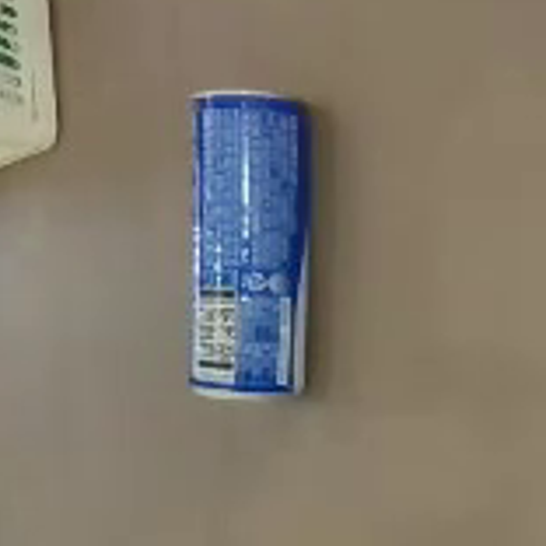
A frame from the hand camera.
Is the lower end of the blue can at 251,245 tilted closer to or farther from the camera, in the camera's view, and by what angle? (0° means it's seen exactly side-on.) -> Closer by 2 degrees.
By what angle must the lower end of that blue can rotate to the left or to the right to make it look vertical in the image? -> Turn it right by 2 degrees.
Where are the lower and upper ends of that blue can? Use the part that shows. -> 244,398 and 254,92
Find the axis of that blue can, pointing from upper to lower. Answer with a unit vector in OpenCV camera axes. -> x=-0.06, y=1.00, z=-0.01
